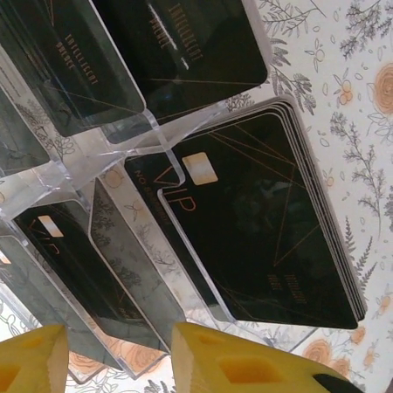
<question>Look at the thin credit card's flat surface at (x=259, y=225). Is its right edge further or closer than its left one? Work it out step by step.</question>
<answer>Normal (right, down, forward): [-0.34, 0.56, -0.76]
Result: closer</answer>
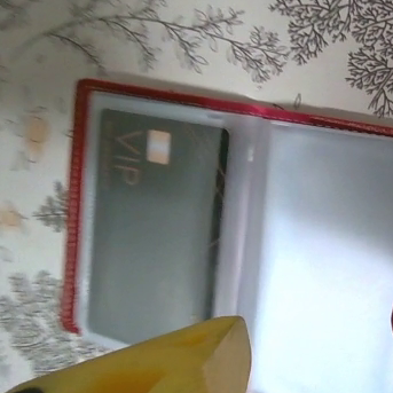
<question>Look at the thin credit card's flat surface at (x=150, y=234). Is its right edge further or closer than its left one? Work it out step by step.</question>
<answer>Normal (right, down, forward): [-0.64, 0.11, -0.76]
Result: closer</answer>
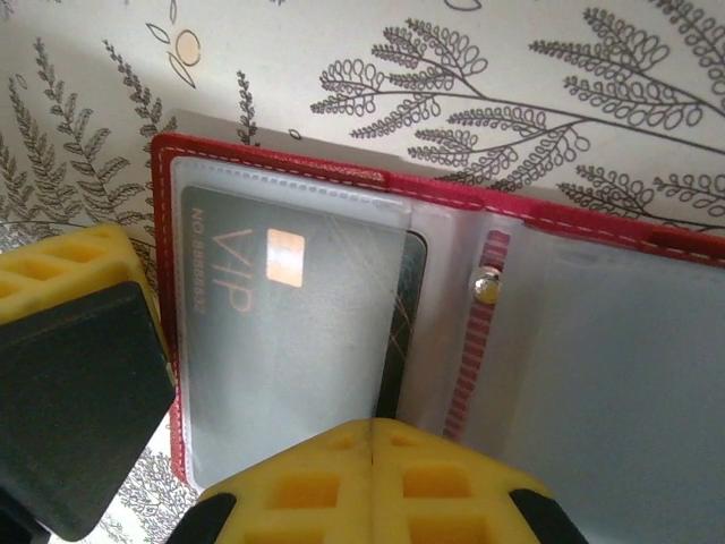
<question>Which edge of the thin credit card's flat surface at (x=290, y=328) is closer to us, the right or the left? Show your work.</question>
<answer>Normal (right, down, forward): [-0.41, 0.30, -0.86]
Result: the right edge</answer>
